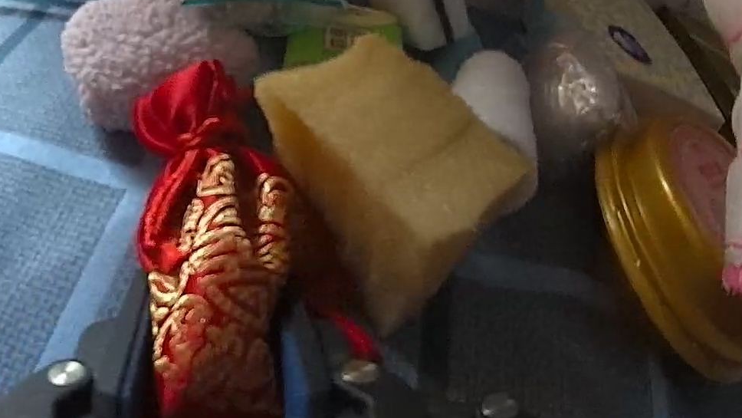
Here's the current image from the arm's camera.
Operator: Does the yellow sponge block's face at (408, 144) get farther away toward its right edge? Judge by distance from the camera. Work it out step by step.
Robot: Normal (right, down, forward): x=0.23, y=-0.56, z=-0.80
Result: yes
